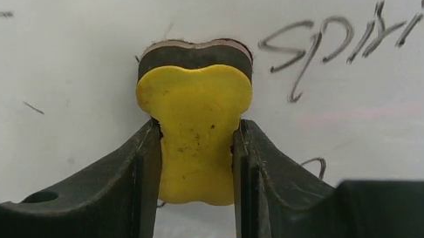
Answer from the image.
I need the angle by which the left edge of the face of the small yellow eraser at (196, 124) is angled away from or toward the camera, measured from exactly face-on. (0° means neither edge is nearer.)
2 degrees away.
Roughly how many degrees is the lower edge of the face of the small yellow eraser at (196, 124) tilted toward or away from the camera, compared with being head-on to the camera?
38 degrees away.
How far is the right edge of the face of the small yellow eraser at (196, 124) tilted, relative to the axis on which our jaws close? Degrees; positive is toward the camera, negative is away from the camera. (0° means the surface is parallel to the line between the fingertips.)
0
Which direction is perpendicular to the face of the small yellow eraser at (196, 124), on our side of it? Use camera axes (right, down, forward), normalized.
x=0.00, y=0.60, z=-0.80
